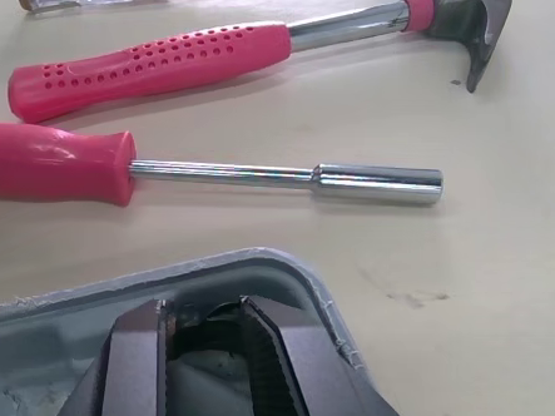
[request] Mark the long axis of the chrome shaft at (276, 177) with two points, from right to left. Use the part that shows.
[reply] (442, 188) and (129, 168)
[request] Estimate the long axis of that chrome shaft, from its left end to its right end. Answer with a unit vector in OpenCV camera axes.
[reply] x=1.00, y=0.09, z=-0.03
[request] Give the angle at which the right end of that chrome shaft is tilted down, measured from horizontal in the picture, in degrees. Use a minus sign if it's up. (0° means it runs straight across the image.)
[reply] 4
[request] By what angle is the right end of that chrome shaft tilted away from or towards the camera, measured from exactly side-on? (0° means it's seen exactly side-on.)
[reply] towards the camera by 2 degrees
